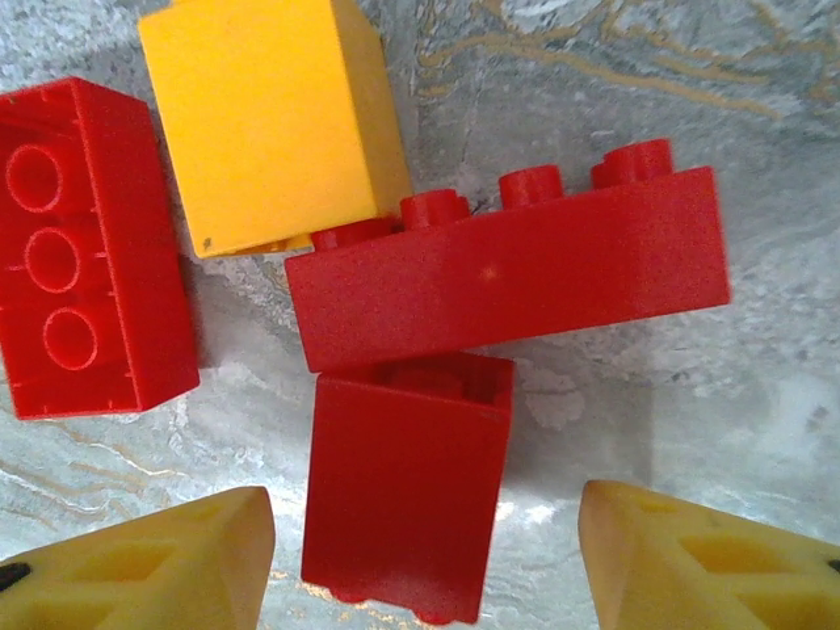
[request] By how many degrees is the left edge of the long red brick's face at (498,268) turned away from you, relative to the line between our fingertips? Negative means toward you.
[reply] 10
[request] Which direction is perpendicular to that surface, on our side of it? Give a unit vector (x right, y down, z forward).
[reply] [-0.19, 0.16, -0.97]
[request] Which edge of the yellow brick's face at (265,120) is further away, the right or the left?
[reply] left
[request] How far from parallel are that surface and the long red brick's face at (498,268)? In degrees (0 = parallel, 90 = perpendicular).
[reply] 1 degree
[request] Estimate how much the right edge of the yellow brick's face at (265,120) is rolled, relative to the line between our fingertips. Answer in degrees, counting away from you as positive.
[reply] -11
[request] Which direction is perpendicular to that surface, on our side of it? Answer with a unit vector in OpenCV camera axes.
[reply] [-0.20, 0.14, -0.97]
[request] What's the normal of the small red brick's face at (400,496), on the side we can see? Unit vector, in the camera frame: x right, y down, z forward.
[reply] [-0.19, 0.13, -0.97]
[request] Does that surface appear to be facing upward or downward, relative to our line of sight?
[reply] down
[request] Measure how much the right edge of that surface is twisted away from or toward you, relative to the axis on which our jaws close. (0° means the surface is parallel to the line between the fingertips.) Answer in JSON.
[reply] {"direction": "toward", "degrees": 11}
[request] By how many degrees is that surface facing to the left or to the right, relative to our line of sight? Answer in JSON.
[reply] {"direction": "left", "degrees": 15}
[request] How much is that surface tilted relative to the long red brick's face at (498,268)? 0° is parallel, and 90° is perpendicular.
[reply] 2 degrees
